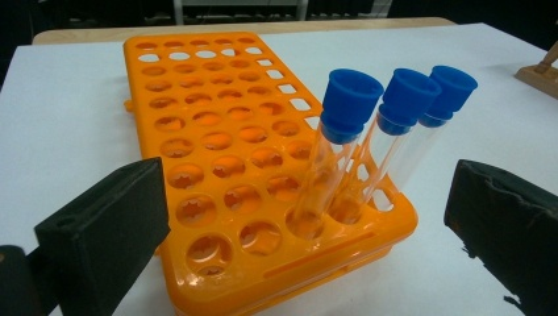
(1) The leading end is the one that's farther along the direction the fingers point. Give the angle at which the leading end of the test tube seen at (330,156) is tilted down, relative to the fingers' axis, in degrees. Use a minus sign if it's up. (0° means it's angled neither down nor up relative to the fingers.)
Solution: 58
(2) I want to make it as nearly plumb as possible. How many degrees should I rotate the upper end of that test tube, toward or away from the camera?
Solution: Turn it away from the camera by 5 deg
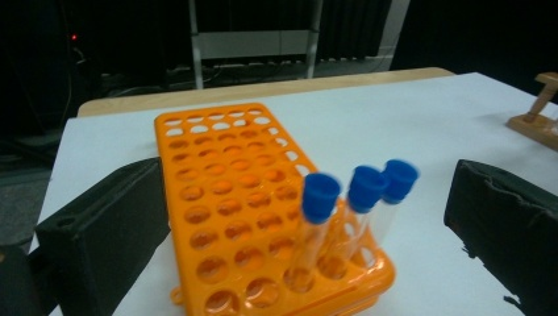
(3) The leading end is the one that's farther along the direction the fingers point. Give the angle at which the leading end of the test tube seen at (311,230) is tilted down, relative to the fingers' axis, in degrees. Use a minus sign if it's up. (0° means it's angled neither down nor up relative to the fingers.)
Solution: 67
